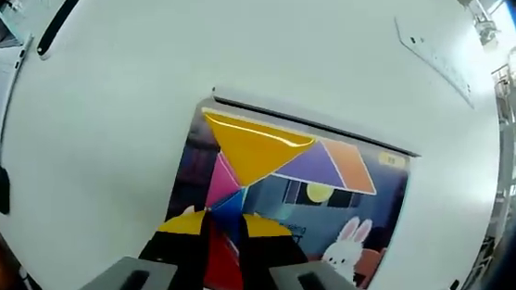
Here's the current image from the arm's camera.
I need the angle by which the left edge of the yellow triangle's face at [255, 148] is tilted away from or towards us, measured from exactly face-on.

3 deg towards

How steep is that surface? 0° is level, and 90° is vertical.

2 deg

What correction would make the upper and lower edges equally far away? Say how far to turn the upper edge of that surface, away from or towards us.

turn it 3 deg towards us

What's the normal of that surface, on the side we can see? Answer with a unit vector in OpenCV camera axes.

[0.07, -0.08, -0.99]

